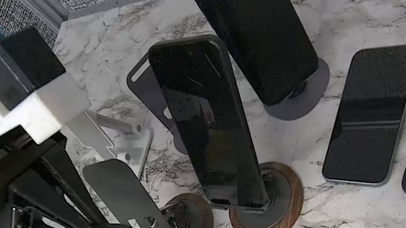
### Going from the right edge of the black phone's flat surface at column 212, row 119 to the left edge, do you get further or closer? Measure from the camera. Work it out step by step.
Normal (right, down, forward): [-0.50, 0.51, -0.70]
Result: Further

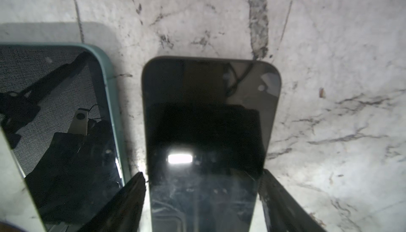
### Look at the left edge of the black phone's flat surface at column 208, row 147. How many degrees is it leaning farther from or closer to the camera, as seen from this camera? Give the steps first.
Normal (right, down, forward): [0.00, 0.39, -0.92]
Result: Closer by 2 deg

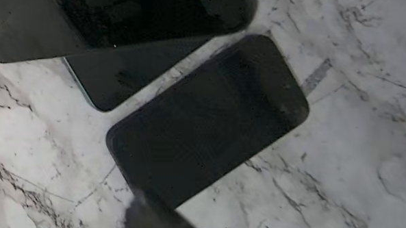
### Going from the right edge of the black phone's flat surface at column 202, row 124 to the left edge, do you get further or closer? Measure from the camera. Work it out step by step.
Normal (right, down, forward): [0.58, 0.21, -0.79]
Result: Closer

